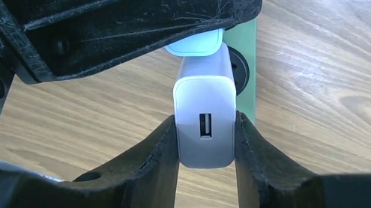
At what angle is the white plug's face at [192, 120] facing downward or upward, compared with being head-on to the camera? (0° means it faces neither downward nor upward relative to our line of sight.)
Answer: down by 31°
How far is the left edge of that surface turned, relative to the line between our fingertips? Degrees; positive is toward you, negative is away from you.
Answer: 0
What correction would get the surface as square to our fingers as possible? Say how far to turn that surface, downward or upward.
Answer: turn it down by 27°
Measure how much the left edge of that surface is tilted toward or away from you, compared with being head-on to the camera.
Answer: away by 5°
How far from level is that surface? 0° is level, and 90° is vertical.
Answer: 2°
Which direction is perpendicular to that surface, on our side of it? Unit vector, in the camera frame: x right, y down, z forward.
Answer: [-0.10, 0.46, -0.88]
